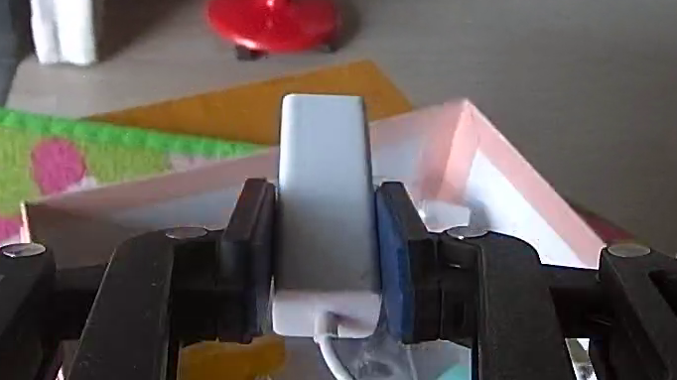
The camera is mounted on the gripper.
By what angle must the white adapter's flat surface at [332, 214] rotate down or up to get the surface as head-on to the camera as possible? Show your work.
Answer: Normal (right, down, forward): (0.01, -0.65, -0.76)
Result: turn it down by 38 deg
